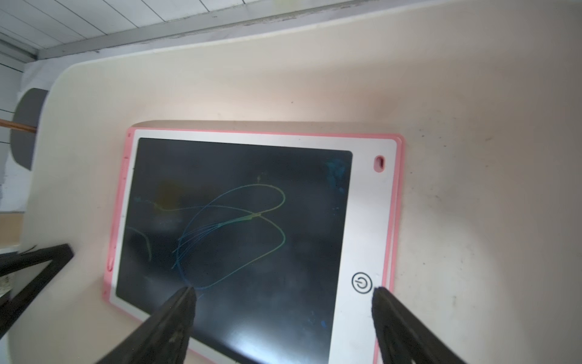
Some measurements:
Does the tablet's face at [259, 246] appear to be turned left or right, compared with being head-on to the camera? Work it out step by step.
Normal (right, down, forward): [-0.33, -0.07, -0.94]
Result: left

